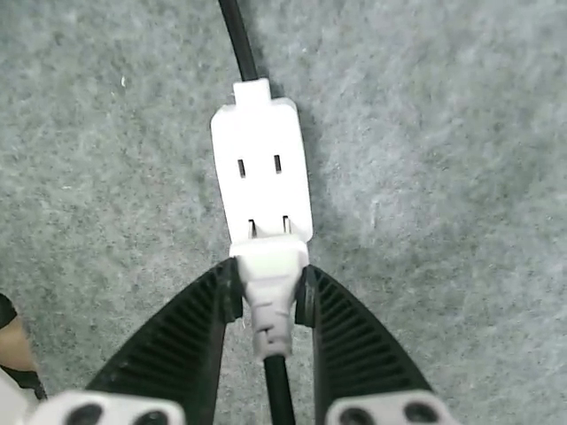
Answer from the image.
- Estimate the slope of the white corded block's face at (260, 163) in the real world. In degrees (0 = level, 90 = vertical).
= 15 deg
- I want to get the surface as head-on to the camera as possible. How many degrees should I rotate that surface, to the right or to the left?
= turn it right by 3 deg
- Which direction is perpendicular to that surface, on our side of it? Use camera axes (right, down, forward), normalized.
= x=0.00, y=0.19, z=-0.98
